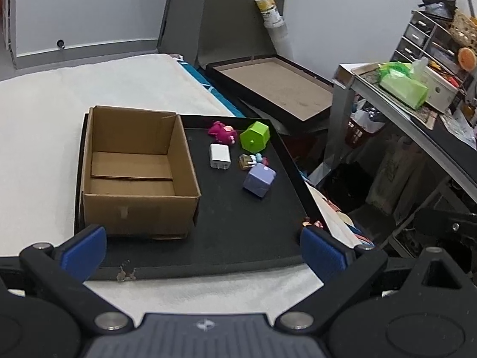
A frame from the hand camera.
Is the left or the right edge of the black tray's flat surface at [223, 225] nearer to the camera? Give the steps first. Normal (right, down, forward): (0.32, -0.67, -0.67)
Result: the left edge
